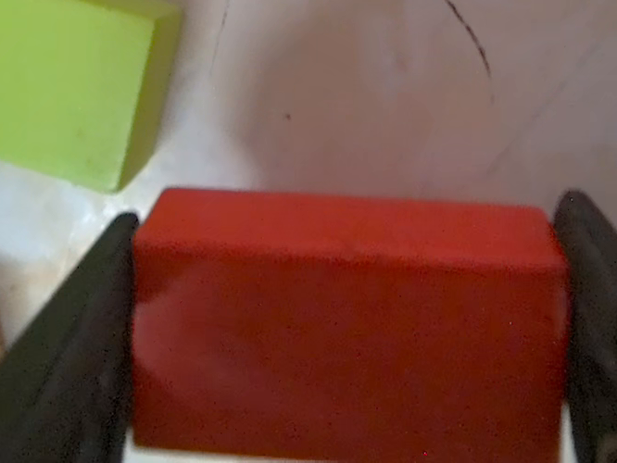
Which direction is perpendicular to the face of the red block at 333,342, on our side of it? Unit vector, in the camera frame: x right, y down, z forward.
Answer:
(-0.06, 0.46, -0.89)
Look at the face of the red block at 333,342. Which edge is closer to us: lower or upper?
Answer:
Upper.
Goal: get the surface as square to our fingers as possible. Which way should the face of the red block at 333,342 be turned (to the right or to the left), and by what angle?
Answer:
Turn it 2 degrees right.
